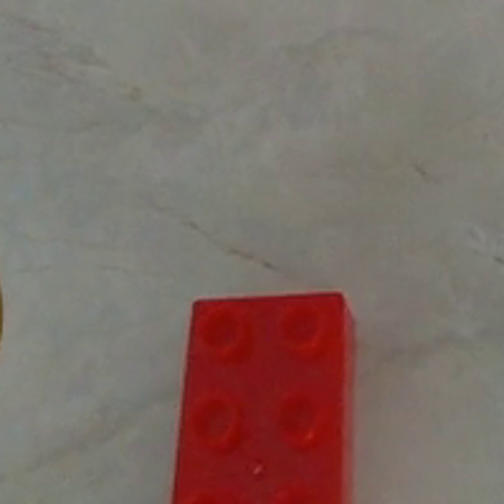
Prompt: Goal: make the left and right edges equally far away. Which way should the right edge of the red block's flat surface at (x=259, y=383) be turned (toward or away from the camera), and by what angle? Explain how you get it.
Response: Normal (right, down, forward): x=-0.12, y=-0.37, z=-0.92
Result: turn it away from the camera by 7 degrees

